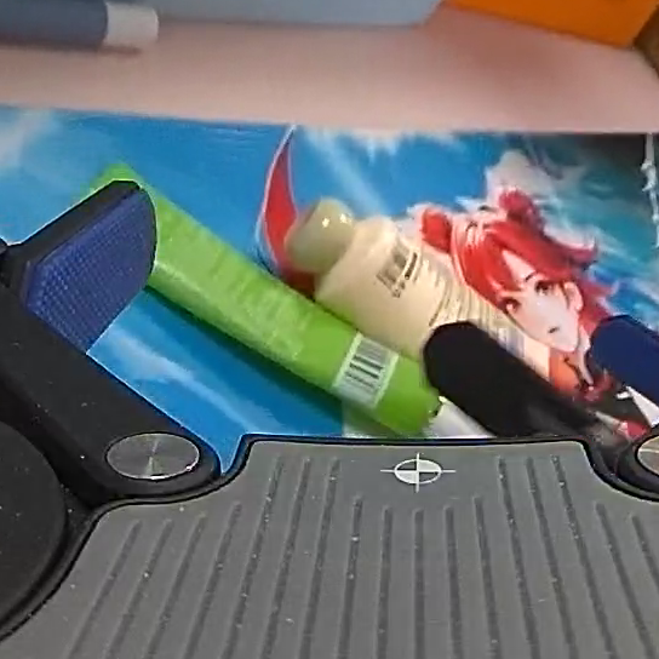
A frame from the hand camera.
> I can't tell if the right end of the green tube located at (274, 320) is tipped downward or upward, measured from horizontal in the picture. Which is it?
Downward.
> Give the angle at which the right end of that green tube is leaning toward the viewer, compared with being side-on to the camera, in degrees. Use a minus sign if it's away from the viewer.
5
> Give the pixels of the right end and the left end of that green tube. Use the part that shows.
(432, 422) and (121, 209)
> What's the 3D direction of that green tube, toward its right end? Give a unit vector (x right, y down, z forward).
[0.83, 0.56, -0.03]
